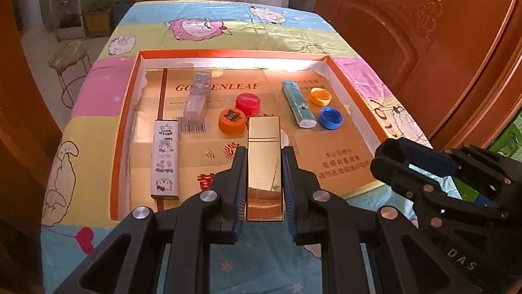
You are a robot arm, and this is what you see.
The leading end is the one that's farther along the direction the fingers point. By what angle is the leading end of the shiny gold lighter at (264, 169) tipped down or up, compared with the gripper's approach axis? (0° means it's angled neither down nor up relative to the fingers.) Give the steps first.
Ends: upper (262, 117); lower (267, 221)
Axis, lower to upper (right, down, forward): x=-0.04, y=-0.92, z=0.38
Fingers: x=0.01, y=-0.48, z=0.88
Result: 39 degrees up
